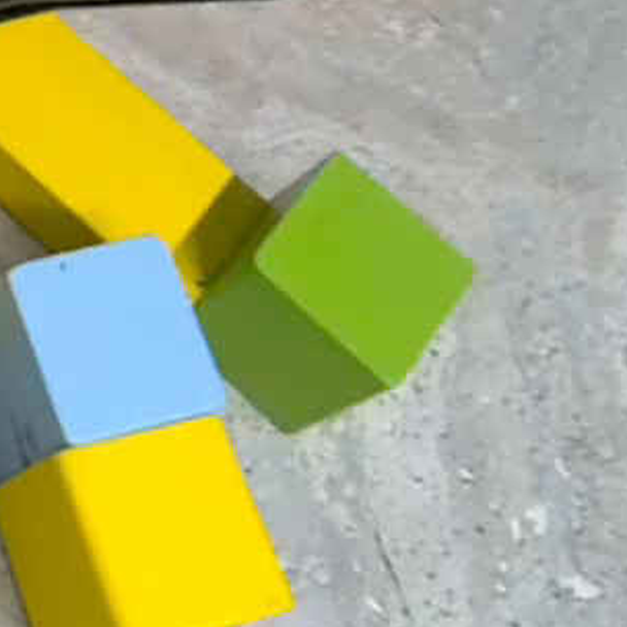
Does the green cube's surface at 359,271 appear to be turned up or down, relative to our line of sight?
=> Up
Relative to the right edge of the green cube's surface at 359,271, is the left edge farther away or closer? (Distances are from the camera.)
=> Closer
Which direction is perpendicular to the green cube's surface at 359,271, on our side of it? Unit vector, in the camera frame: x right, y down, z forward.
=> (0.52, -0.32, -0.79)
